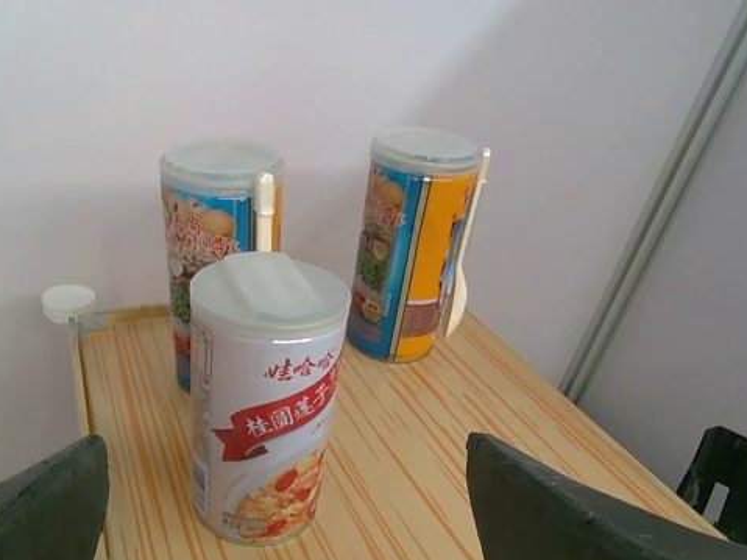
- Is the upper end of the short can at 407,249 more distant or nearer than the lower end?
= nearer
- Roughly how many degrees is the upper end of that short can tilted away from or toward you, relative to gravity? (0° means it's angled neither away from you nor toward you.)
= 3 deg toward
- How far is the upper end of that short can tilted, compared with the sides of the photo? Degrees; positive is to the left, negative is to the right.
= -12
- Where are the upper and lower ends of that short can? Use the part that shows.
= 433,129 and 384,359
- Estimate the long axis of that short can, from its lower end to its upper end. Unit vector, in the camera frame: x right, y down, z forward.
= [0.15, -0.88, -0.45]
